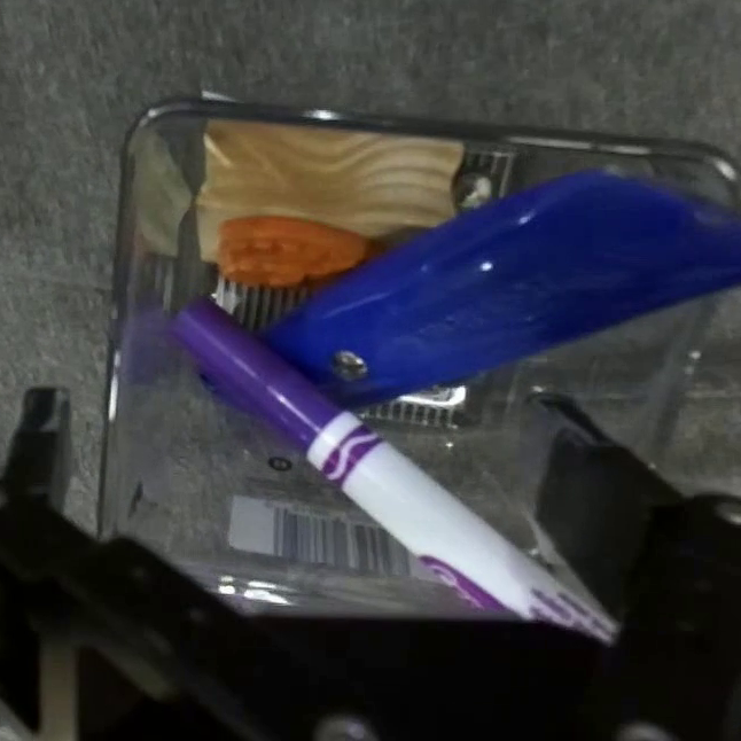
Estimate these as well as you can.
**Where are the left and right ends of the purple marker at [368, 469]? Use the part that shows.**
[181, 312] and [593, 657]

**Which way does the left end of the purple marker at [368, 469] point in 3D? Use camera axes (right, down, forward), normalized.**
[-0.77, -0.62, 0.15]

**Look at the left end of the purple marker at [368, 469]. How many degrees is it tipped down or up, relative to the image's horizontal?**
Up by 40°

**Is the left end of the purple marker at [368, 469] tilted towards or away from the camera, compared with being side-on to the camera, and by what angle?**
Away by 5°

